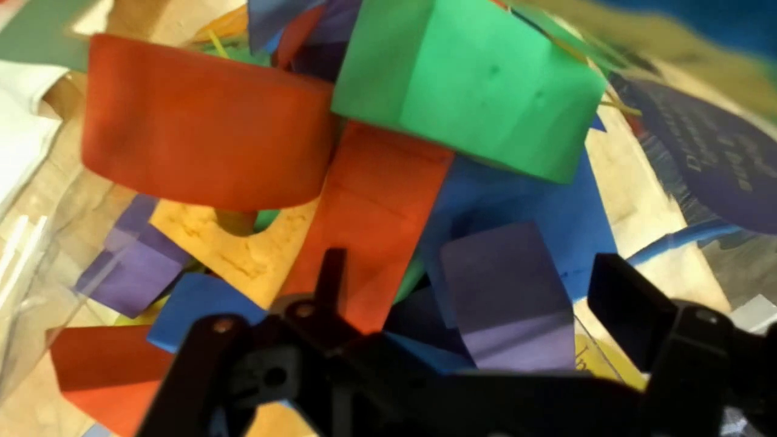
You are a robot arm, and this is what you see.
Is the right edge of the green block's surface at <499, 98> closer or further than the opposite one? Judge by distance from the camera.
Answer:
Further.
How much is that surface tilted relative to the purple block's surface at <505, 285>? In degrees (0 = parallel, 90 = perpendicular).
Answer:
69 degrees.
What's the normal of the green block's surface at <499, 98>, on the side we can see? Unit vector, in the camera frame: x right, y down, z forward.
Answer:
x=0.50, y=0.31, z=-0.81
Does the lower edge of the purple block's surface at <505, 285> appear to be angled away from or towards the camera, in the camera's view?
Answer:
Towards the camera.
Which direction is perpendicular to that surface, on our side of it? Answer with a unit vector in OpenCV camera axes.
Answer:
x=-0.25, y=-0.54, z=-0.80
